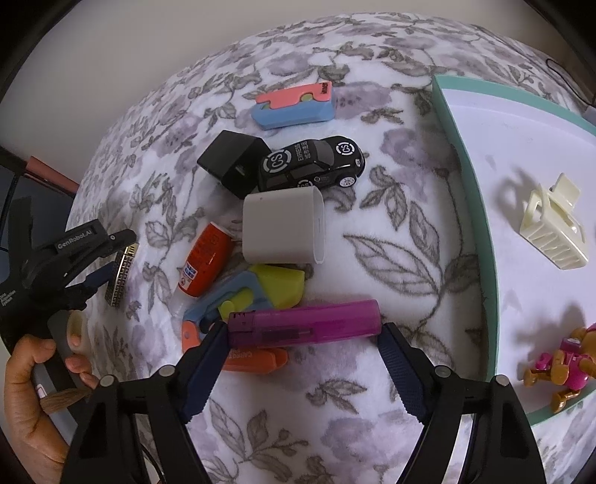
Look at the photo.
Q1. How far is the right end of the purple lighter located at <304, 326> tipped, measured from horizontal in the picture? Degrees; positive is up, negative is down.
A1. 6

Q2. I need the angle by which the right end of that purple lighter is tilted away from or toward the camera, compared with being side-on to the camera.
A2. 1° toward the camera

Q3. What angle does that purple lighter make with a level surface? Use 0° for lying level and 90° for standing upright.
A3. 17°

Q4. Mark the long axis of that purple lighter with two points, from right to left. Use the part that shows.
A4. <380, 315> and <228, 332>

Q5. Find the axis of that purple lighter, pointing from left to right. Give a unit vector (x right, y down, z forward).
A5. [0.99, -0.11, 0.00]

